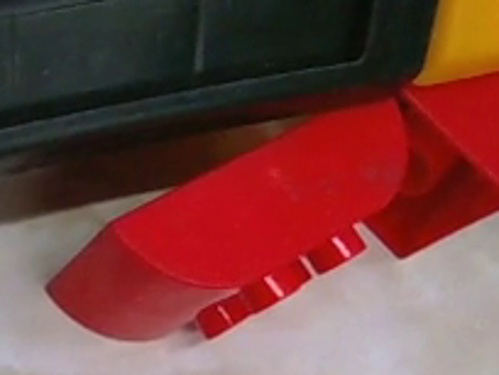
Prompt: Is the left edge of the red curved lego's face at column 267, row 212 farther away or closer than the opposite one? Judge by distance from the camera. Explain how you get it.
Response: Normal (right, down, forward): (0.49, -0.37, -0.79)
Result: Closer.

